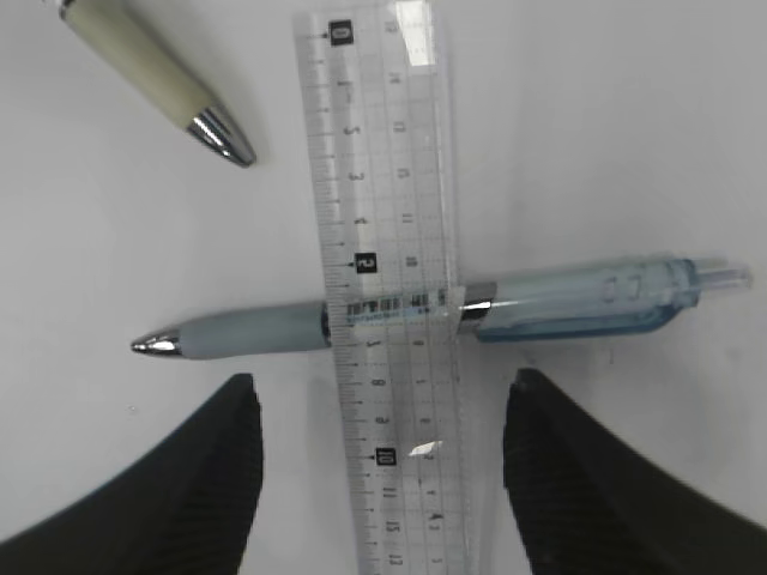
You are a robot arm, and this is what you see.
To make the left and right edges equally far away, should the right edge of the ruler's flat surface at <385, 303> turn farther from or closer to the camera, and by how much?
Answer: Turn it farther from the camera by 5 deg.
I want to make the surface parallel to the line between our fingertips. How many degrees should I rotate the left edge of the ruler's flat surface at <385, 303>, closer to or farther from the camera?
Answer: Turn it closer to the camera by 6 deg.
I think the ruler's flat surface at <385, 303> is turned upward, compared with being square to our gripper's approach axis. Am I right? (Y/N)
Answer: Y
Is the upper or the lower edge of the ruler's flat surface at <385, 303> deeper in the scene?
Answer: Lower.
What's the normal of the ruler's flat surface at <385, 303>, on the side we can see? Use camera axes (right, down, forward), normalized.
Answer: [-0.08, 0.27, -0.96]
